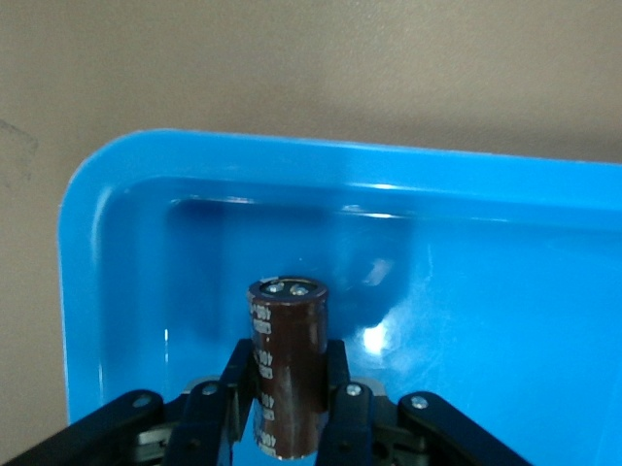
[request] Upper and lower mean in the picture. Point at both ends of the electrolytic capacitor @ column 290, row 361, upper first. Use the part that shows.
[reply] column 284, row 276 and column 296, row 459
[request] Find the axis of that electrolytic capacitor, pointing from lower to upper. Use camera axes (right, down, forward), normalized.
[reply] [-0.04, -0.98, -0.18]
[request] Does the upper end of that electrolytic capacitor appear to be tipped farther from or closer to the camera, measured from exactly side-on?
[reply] Closer.
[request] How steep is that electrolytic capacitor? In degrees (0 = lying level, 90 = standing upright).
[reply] 0 degrees.
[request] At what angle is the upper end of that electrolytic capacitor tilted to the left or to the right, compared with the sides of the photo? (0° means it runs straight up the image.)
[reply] 4 degrees left.
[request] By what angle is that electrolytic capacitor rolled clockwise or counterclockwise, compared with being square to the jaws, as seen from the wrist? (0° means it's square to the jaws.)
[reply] 1 degree CCW.
